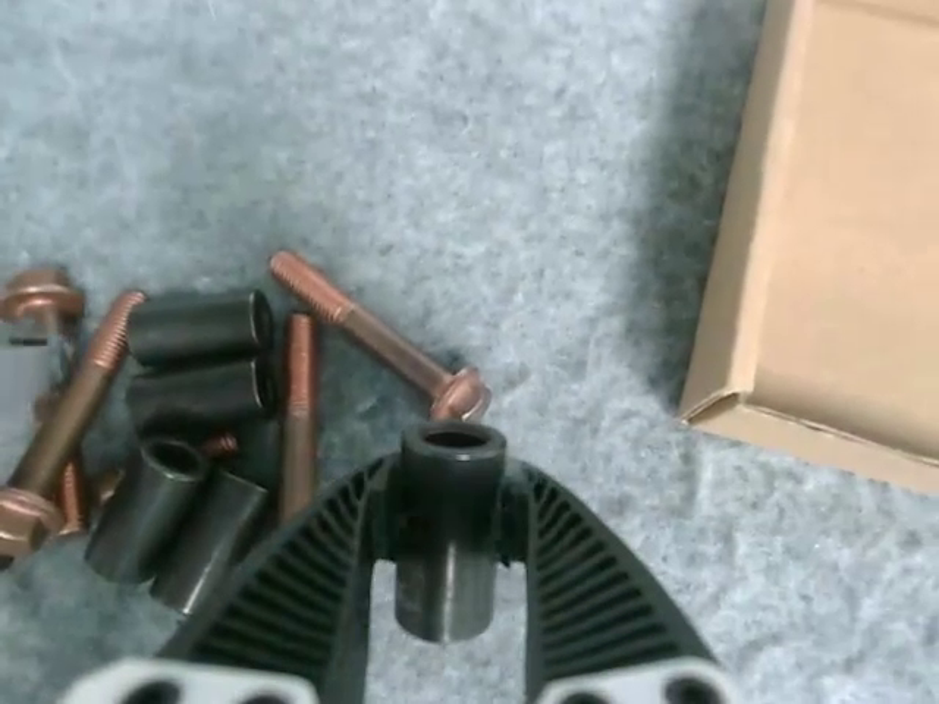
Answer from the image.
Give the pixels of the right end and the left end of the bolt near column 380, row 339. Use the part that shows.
column 481, row 416 and column 272, row 257

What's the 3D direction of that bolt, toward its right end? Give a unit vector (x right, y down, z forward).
(0.78, 0.57, -0.28)

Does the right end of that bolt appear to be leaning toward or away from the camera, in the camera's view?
Toward the camera.

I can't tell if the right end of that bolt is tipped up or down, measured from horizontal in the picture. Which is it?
Down.

